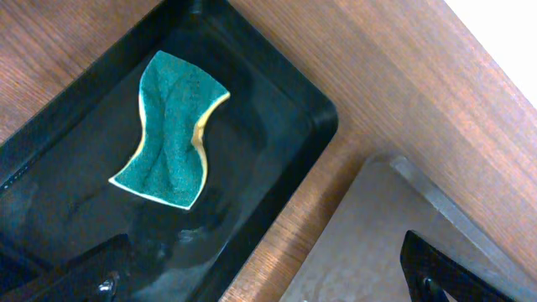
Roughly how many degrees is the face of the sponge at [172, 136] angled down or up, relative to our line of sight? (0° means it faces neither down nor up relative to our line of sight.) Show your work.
Normal (right, down, forward): (0.33, -0.10, -0.94)
Result: up by 9 degrees

